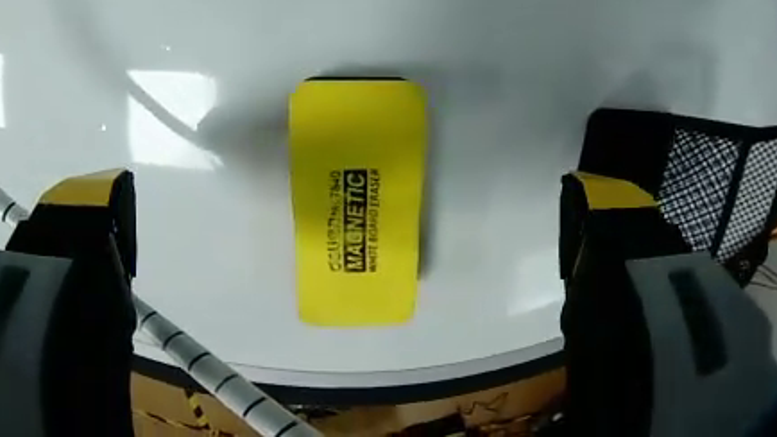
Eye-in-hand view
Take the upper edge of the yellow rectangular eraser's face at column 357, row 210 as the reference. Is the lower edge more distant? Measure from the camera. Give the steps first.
Normal (right, down, forward): x=0.13, y=0.43, z=-0.89
Result: yes
